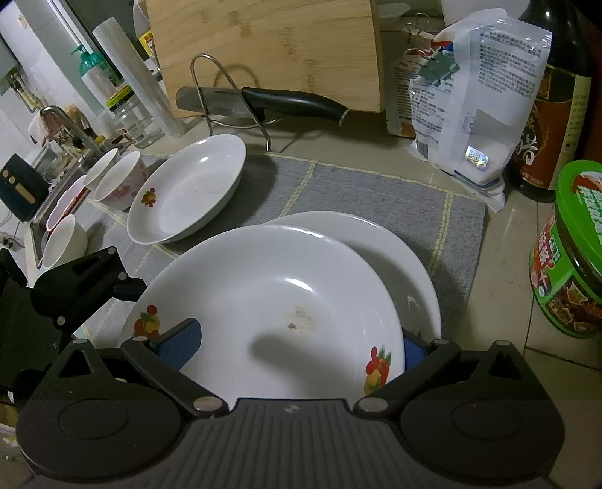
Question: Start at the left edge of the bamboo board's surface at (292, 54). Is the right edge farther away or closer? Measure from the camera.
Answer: Closer

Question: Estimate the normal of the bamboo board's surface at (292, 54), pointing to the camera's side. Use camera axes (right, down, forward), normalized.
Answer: (-0.56, 0.56, -0.61)

